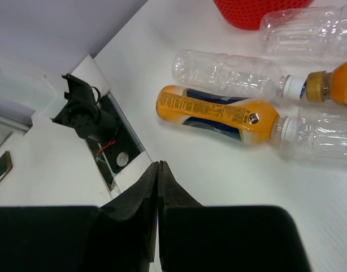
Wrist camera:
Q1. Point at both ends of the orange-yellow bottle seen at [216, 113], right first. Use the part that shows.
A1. [280, 130] and [157, 98]

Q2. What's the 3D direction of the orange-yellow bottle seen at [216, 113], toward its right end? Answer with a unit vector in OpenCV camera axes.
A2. [0.80, 0.29, -0.53]

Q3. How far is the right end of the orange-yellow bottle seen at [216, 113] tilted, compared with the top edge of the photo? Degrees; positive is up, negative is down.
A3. -14

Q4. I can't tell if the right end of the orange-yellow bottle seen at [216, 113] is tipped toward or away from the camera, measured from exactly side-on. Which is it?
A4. toward

